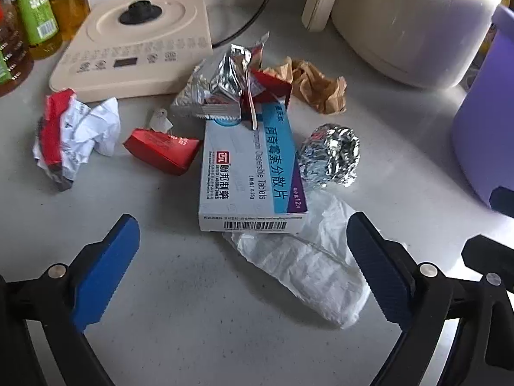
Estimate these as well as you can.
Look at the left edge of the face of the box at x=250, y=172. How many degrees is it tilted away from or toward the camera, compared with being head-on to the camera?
6° toward the camera
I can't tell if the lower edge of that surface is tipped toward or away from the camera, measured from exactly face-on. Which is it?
toward the camera
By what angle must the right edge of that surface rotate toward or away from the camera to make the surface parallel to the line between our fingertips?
turn it 3° toward the camera
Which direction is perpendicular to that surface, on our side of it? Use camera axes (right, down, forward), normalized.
x=0.11, y=-0.53, z=-0.84
